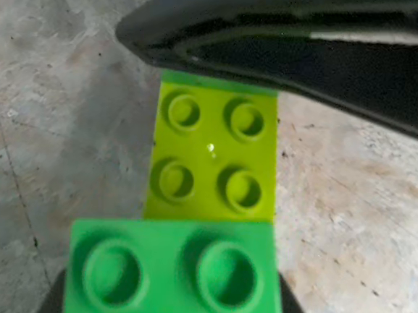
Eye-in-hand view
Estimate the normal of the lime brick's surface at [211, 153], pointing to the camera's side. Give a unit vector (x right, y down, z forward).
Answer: (-0.01, -0.17, -0.98)
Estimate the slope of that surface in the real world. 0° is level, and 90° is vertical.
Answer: 7 deg
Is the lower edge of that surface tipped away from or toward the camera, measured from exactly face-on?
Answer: toward
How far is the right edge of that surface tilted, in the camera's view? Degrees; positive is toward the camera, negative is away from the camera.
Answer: 0
